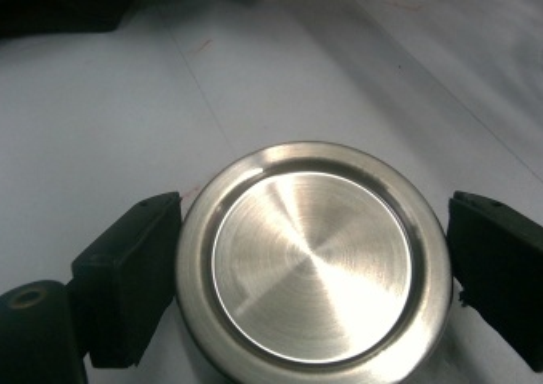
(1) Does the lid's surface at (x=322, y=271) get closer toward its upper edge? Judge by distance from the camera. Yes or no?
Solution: No
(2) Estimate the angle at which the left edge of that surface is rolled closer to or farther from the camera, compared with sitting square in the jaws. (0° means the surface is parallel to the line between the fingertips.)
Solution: 3° farther
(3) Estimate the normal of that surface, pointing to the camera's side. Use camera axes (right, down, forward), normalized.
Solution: (-0.08, -0.48, -0.88)
